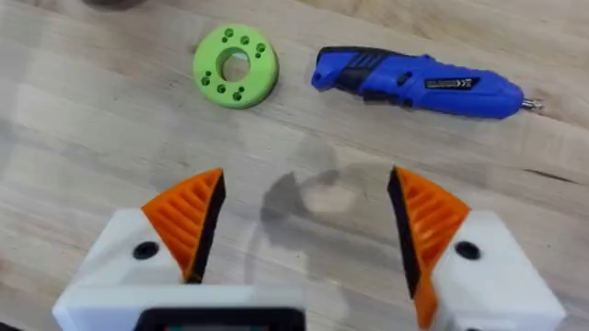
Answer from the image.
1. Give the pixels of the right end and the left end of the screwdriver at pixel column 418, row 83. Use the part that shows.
column 541, row 109 and column 315, row 61
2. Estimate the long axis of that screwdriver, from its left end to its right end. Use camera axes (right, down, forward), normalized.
(0.96, 0.24, -0.13)
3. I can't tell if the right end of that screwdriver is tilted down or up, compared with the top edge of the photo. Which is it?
Down
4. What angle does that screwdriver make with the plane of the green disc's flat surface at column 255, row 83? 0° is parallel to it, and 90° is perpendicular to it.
2°
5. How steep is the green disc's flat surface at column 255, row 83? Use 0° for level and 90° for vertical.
0°
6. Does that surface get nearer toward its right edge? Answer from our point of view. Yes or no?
Yes
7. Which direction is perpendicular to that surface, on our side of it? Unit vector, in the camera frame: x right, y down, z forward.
(-0.09, -0.02, -1.00)
